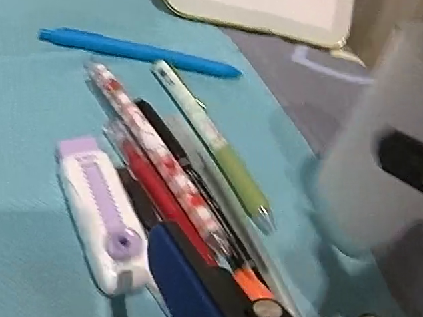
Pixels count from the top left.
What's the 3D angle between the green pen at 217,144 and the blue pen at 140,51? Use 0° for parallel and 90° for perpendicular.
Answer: 62 degrees
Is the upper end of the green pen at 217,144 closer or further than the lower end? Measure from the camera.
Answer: Further
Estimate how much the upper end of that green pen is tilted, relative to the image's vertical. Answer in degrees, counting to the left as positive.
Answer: 35
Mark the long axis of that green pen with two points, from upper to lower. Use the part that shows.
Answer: 155,61 and 272,230
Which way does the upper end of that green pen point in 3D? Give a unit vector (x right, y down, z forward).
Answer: x=-0.52, y=-0.75, z=0.41
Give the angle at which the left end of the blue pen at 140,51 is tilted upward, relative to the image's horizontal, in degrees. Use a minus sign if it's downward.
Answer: 12
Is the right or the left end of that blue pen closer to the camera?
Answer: The left end
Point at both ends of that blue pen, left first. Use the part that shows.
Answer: 38,32 and 240,74
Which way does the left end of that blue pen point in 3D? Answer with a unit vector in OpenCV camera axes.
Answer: x=-0.92, y=-0.18, z=-0.35
